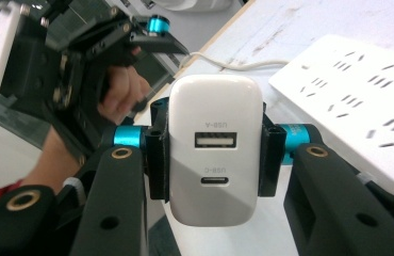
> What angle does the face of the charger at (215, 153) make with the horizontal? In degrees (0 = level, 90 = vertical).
65°.
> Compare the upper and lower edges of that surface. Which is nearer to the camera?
Upper.
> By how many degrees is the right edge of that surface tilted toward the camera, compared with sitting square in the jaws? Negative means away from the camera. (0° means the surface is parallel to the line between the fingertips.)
2
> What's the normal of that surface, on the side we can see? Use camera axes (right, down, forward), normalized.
x=0.01, y=0.17, z=-0.98
